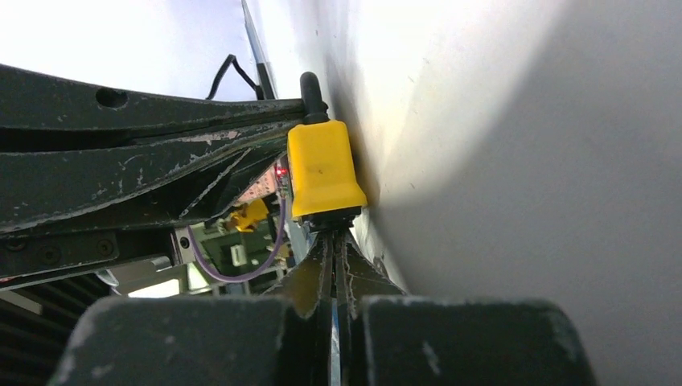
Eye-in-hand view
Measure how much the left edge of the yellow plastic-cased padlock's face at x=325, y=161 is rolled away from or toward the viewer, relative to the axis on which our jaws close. 6° toward.
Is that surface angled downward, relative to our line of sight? No.
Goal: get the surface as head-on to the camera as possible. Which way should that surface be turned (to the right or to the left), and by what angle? Turn it 4° left.
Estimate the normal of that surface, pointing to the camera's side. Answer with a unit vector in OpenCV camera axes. (0.11, -0.27, -0.96)
